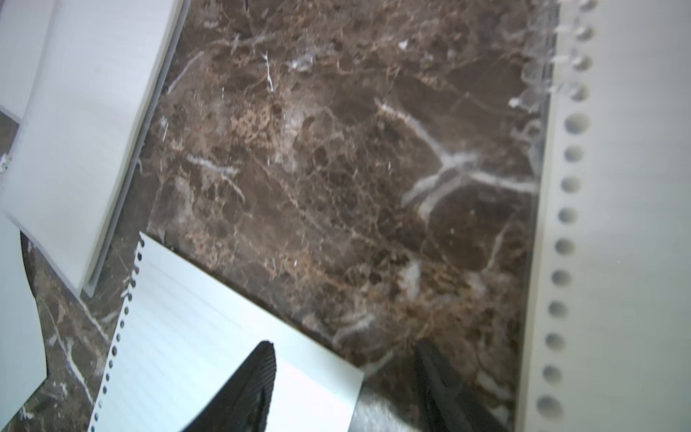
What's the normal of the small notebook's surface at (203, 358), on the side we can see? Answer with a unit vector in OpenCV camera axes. x=-0.37, y=-0.08, z=-0.93
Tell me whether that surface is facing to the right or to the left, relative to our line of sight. left
